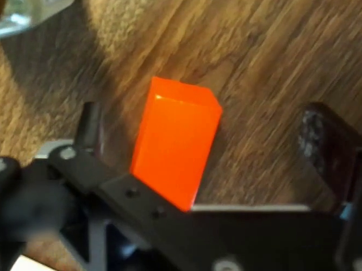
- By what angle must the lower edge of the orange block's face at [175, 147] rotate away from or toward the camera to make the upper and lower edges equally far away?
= Turn it toward the camera by 24 degrees.
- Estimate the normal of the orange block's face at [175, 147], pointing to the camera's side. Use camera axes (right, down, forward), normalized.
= (0.08, 0.38, -0.92)
